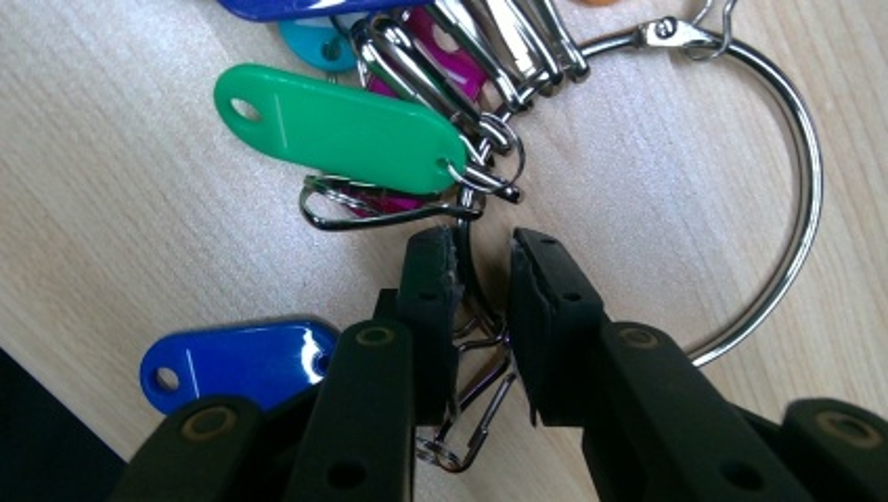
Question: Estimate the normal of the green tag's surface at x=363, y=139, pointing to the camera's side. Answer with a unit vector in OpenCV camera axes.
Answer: x=-0.12, y=0.66, z=-0.74

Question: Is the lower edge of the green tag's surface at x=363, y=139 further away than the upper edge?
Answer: Yes.

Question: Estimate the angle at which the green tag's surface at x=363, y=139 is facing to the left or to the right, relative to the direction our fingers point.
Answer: 8° to the left.

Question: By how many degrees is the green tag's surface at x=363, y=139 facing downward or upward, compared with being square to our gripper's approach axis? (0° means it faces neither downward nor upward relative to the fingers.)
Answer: 24° downward.

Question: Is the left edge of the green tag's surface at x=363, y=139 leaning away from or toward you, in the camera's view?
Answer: Away from me.

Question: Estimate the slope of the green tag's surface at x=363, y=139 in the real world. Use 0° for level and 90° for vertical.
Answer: 28°.

